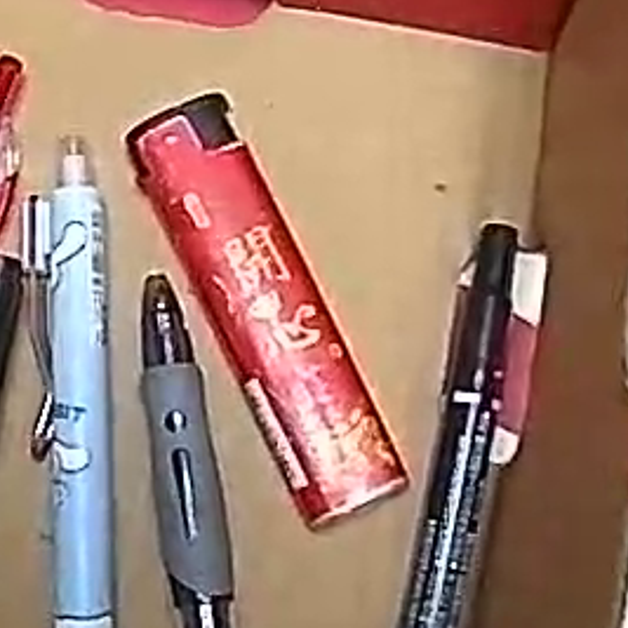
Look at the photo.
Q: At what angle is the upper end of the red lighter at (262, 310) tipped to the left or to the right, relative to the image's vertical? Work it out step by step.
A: Ends: upper (163, 111); lower (358, 511)
Result: left by 26°
